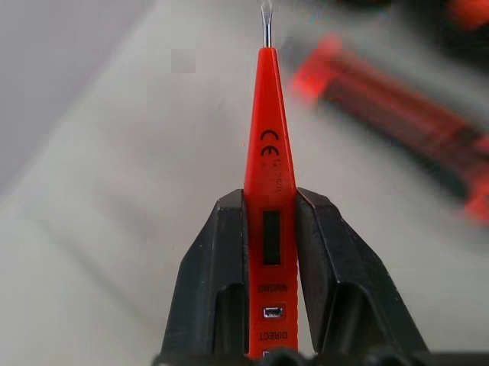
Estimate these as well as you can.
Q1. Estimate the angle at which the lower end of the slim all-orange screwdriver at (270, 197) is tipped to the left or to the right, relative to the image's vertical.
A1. 2 degrees right

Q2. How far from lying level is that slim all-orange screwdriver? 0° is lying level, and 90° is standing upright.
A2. 12 degrees

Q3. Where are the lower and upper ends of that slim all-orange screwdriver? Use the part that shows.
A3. (275, 358) and (266, 42)

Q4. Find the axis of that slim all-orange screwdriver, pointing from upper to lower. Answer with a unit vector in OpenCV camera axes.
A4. x=0.03, y=1.00, z=-0.01

